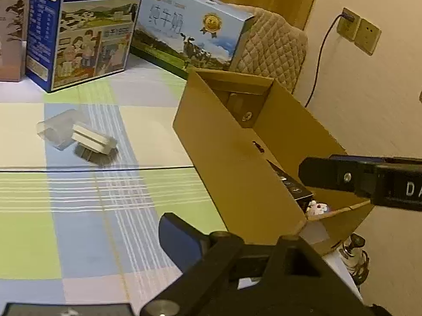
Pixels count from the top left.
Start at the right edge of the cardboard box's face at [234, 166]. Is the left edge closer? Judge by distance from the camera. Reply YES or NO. NO
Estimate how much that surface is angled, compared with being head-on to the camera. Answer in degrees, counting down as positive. 6
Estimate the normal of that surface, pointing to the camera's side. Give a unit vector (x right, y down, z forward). [-0.83, 0.05, -0.55]
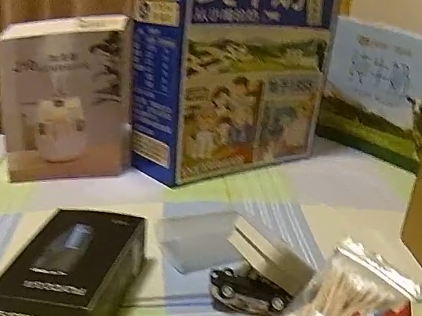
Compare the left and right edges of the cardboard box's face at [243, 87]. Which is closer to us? the left edge
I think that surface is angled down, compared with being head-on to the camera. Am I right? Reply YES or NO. YES
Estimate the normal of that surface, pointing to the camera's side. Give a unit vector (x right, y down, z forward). [0.61, 0.32, -0.73]
